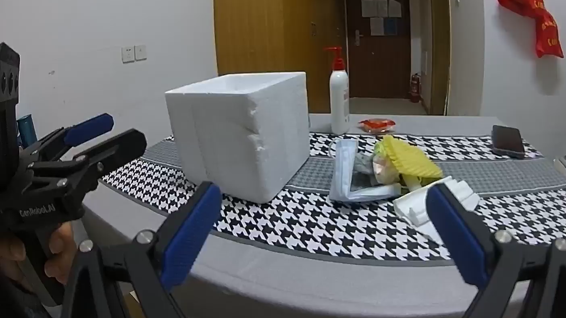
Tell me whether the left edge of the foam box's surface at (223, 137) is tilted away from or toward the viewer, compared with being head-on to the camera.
Away from the viewer.
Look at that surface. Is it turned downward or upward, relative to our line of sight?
Downward.
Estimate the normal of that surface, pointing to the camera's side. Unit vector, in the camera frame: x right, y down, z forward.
[-0.44, 0.44, -0.78]
